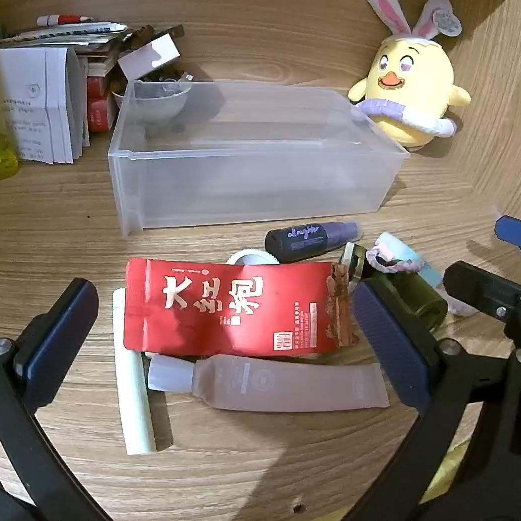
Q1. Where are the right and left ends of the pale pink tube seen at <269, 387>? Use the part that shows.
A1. <390, 387> and <149, 367>

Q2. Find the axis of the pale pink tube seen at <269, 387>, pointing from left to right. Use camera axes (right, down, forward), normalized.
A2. (0.96, 0.19, 0.20)

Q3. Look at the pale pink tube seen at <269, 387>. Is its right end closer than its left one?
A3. No

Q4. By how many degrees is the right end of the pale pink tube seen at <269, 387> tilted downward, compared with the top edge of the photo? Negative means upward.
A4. 5

